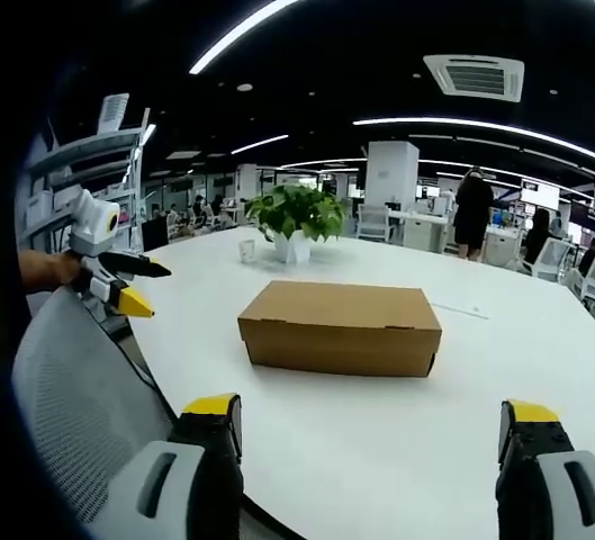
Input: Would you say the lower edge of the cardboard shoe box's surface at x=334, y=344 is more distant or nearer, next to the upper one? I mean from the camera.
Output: more distant
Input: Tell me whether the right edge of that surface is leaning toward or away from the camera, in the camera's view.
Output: toward
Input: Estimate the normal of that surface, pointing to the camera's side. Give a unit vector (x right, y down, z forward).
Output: (-0.28, 0.34, -0.90)
